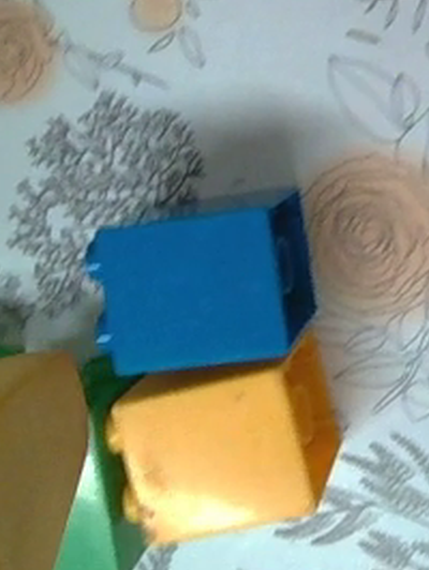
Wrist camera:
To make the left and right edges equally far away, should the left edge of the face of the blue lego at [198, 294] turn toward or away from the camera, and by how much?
turn it 19 degrees toward the camera
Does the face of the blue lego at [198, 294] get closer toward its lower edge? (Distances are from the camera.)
no
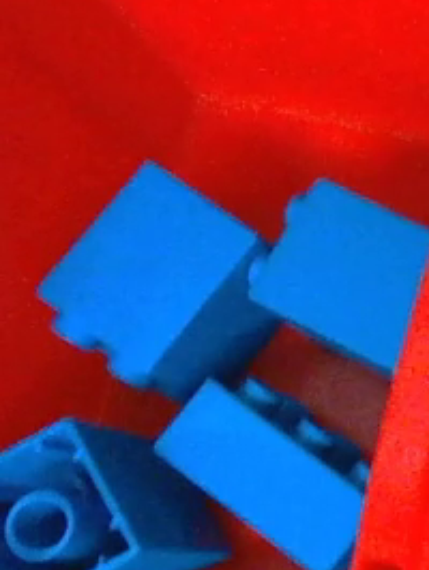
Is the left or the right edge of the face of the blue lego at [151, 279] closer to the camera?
right
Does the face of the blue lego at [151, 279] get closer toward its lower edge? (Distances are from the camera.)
yes
